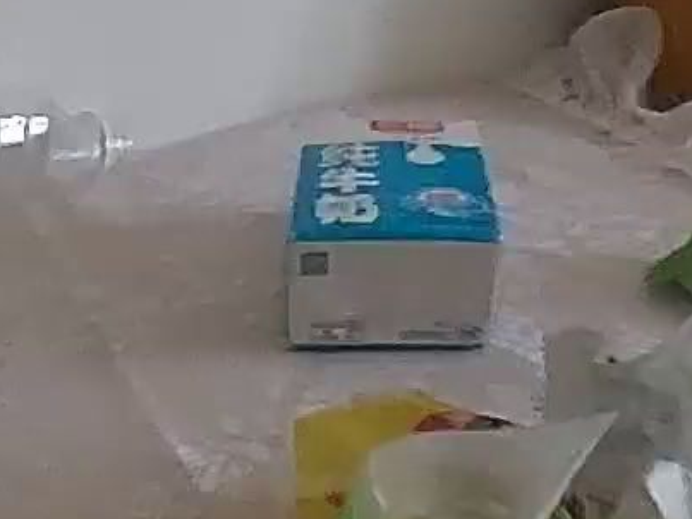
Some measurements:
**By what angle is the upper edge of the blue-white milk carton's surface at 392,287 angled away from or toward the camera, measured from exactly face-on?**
27 deg toward

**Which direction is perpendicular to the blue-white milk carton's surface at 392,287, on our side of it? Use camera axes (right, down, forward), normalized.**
[-0.02, 0.43, -0.90]

